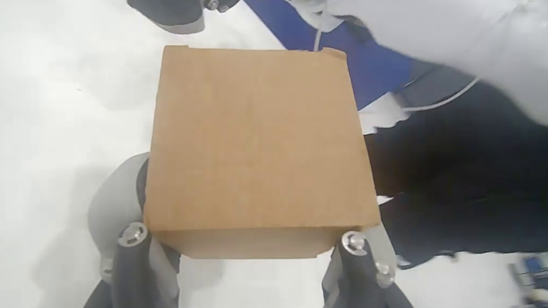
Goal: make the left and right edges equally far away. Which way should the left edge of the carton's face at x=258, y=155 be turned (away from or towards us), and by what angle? Turn it 4 degrees away from us
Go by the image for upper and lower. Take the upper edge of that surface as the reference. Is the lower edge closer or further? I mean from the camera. Closer
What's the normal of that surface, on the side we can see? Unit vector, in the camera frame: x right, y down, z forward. (0.11, -0.41, -0.91)
